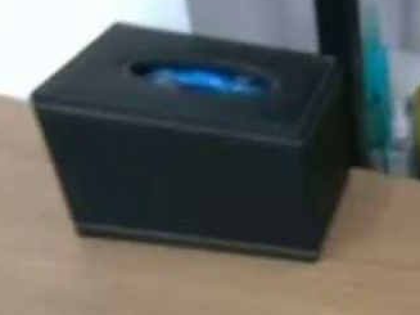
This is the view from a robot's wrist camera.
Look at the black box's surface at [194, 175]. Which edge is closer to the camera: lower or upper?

the upper edge

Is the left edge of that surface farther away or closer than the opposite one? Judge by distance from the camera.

farther away

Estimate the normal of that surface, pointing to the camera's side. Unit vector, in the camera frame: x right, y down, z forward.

x=-0.37, y=0.51, z=-0.78

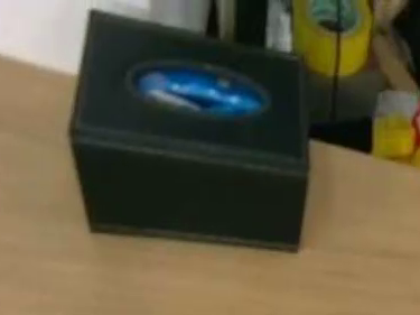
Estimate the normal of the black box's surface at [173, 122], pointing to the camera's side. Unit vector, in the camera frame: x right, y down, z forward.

x=0.01, y=-0.70, z=-0.71

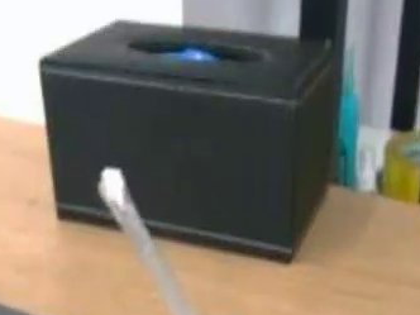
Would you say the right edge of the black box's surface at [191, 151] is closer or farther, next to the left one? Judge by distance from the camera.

closer

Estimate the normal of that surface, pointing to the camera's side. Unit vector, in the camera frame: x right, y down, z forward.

x=-0.35, y=0.32, z=-0.88

